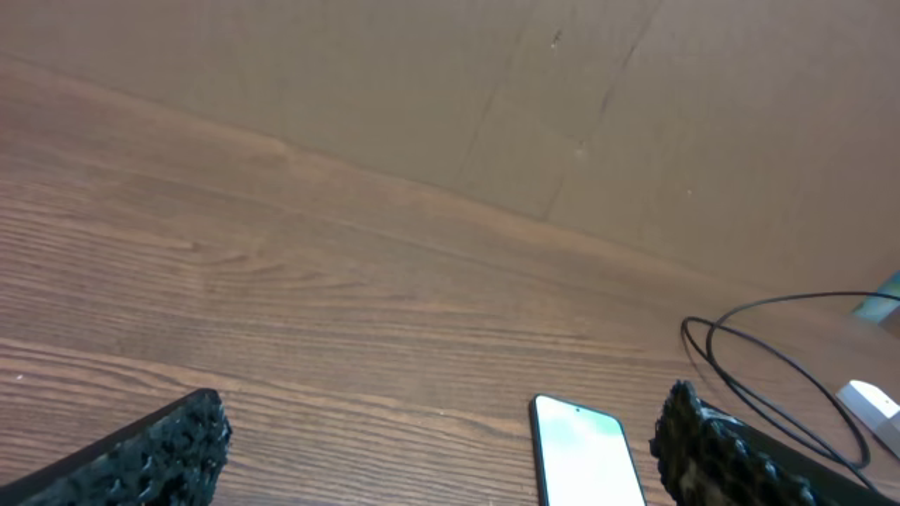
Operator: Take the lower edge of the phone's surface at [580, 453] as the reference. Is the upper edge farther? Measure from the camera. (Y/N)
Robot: Y
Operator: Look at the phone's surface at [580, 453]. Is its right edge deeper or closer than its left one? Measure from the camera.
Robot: Deeper.
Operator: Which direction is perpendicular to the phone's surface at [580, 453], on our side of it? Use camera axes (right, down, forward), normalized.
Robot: [0.33, -0.80, -0.51]
